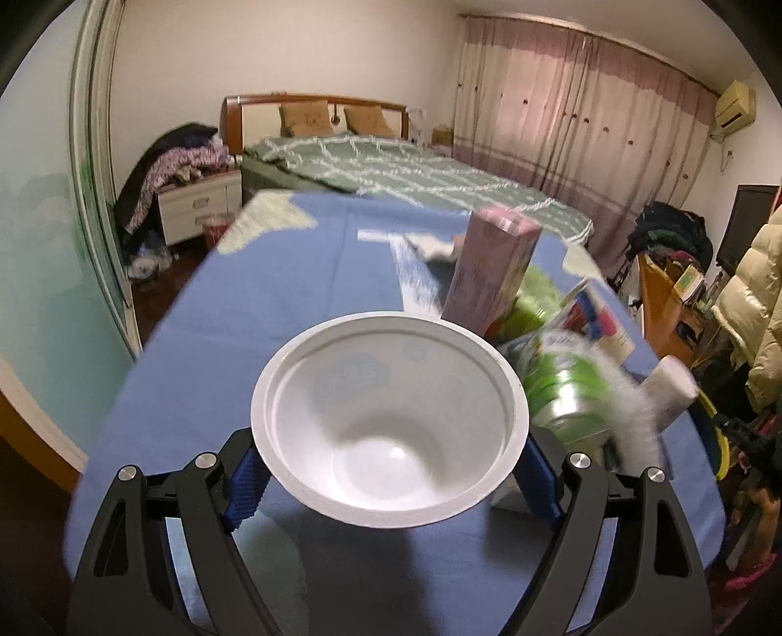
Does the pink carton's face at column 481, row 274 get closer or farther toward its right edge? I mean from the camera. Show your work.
Normal (right, down, forward): [-0.68, 0.36, -0.64]
Result: Closer
